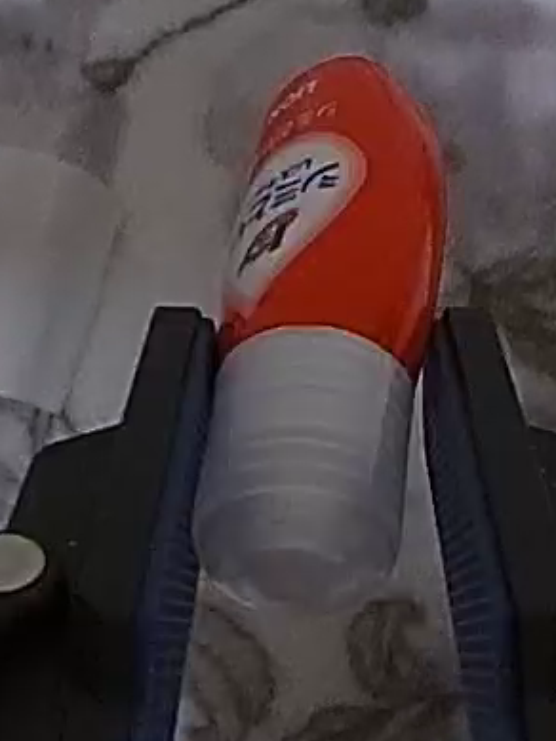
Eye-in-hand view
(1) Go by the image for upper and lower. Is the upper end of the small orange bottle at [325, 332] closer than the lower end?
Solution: No.
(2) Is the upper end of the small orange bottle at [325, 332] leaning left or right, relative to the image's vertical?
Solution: Right.
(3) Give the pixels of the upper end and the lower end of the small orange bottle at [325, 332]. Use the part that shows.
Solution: [367, 58] and [280, 604]
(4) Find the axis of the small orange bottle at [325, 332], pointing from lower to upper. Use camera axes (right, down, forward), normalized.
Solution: [0.16, -0.84, 0.52]
